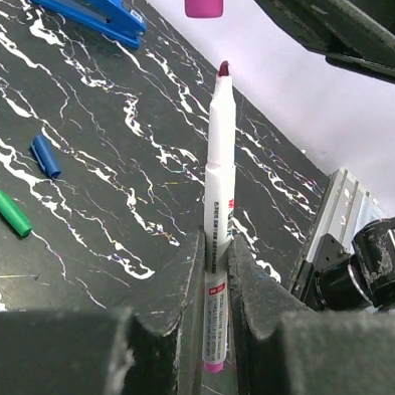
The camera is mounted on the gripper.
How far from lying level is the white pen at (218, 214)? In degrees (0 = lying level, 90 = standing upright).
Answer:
49°
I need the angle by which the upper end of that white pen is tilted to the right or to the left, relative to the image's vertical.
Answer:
right by 2°
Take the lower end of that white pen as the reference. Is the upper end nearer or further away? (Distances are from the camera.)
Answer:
nearer
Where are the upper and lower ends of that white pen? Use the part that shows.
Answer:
(223, 61) and (214, 372)
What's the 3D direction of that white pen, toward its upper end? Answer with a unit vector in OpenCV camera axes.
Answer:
x=0.00, y=-0.91, z=-0.42
